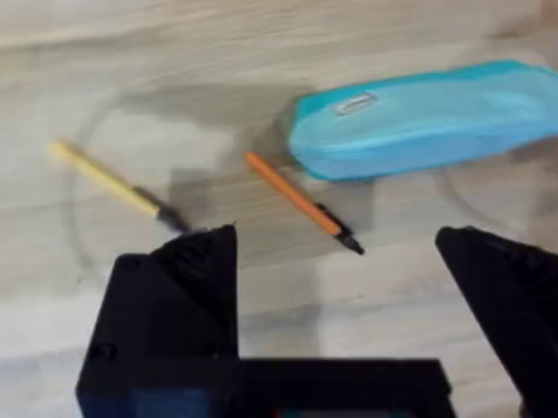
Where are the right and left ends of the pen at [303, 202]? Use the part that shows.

[364, 252] and [245, 154]

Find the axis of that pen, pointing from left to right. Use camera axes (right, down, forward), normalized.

(0.76, 0.62, 0.21)

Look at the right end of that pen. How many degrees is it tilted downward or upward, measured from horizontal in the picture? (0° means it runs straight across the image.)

39 deg down

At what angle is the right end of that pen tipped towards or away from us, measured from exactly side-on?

14 deg away

